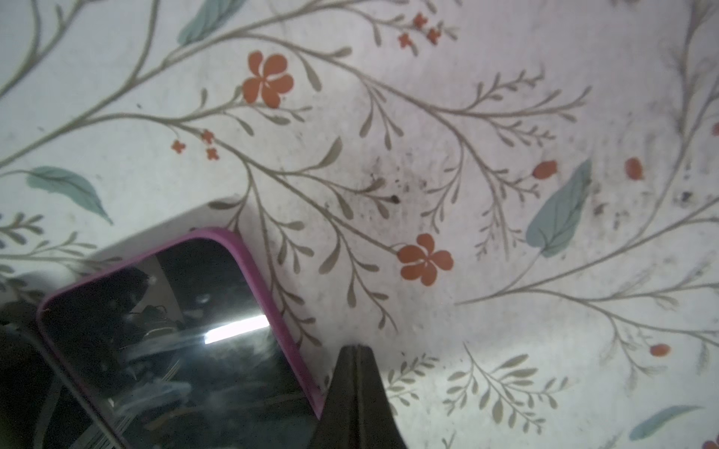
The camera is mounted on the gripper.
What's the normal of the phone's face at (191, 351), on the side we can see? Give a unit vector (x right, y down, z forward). (0.03, 0.25, -0.97)
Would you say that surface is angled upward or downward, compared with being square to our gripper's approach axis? upward
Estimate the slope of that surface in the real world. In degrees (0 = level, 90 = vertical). 1 deg
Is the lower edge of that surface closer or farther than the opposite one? farther
